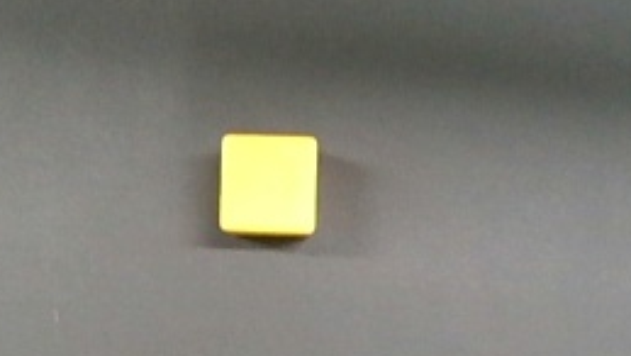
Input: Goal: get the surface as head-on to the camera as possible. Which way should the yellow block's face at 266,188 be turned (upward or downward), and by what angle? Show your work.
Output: Normal (right, down, forward): (0.04, -0.12, -0.99)
Result: Turn it 7° down
